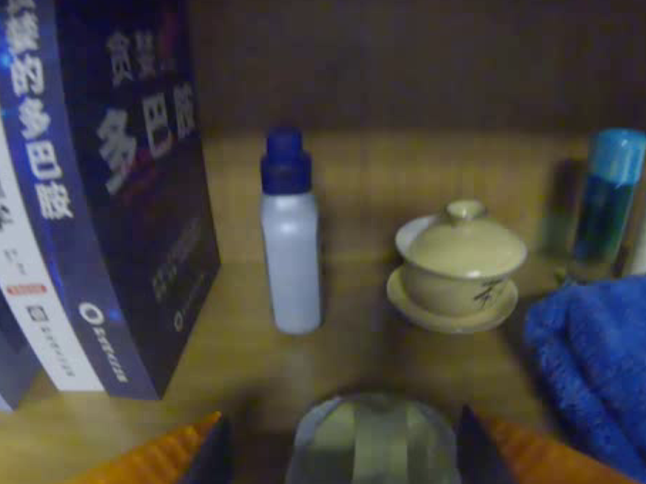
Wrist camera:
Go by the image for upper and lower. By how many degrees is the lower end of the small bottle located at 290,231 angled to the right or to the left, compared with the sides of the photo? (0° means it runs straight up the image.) 4° to the right
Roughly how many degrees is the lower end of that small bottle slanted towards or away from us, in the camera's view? 20° away from us
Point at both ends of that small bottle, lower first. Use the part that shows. 299,334 and 284,128
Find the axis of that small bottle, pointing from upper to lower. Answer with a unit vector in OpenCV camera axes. [0.04, 0.94, 0.35]
